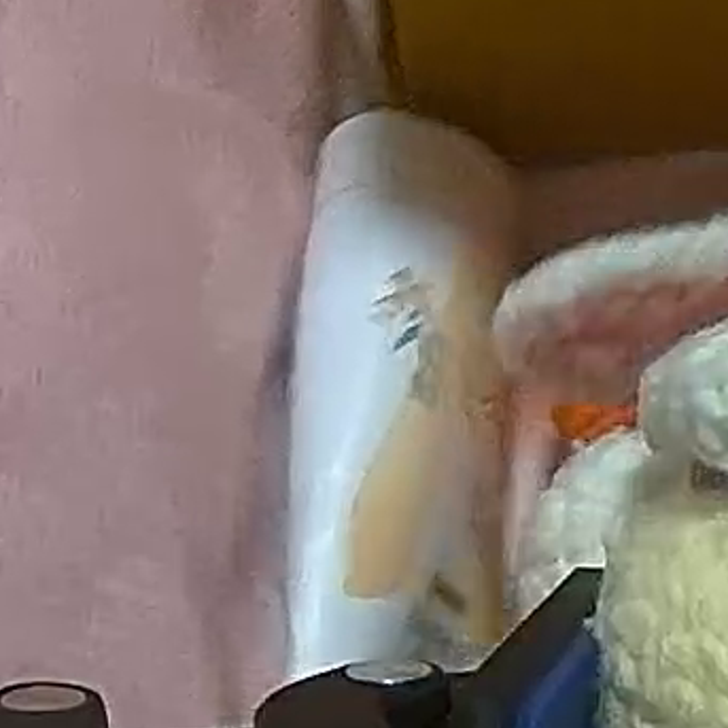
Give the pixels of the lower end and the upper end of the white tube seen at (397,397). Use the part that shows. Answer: (393,680) and (413,114)
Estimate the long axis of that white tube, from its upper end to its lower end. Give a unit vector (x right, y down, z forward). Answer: (-0.05, 0.86, -0.50)
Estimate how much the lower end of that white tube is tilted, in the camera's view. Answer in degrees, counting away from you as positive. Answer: -30
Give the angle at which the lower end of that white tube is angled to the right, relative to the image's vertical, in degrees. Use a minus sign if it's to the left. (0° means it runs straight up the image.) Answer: -2
